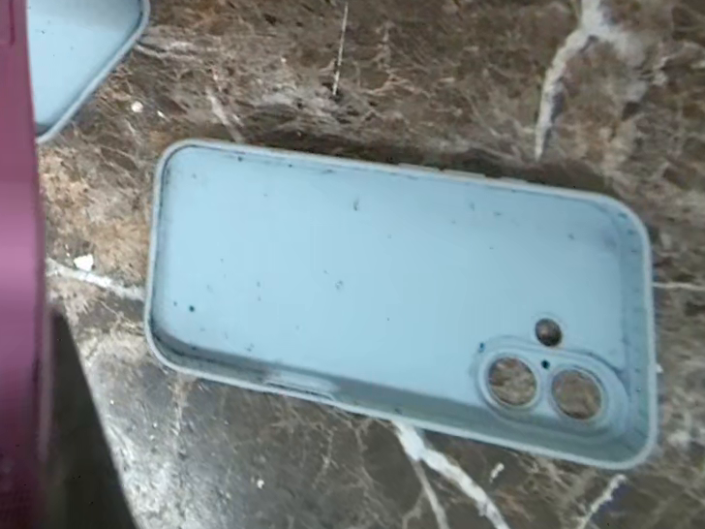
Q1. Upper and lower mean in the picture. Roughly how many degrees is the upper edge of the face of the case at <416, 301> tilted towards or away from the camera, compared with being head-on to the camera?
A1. 14° towards

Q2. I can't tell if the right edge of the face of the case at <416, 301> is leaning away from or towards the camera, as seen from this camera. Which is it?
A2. away

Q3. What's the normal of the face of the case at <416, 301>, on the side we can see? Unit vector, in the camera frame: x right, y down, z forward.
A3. (0.22, 0.20, -0.95)

